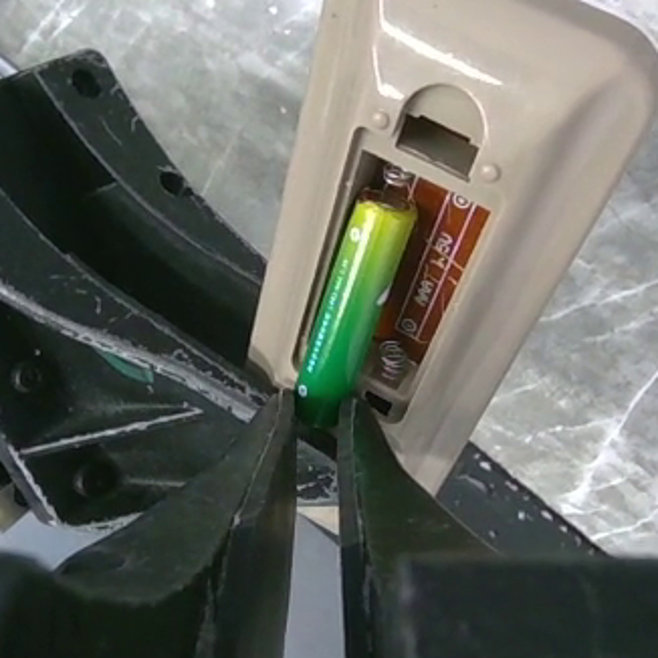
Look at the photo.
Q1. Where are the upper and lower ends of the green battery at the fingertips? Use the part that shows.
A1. (x=394, y=192) and (x=309, y=423)

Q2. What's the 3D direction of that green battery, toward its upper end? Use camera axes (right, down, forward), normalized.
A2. (0.27, -0.76, -0.59)

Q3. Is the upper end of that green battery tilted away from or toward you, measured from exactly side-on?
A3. toward

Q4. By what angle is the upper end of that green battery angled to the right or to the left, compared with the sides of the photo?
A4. right by 20 degrees

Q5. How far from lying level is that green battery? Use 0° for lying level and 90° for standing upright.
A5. 1 degree

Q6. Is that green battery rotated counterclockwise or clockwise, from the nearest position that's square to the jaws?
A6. CW

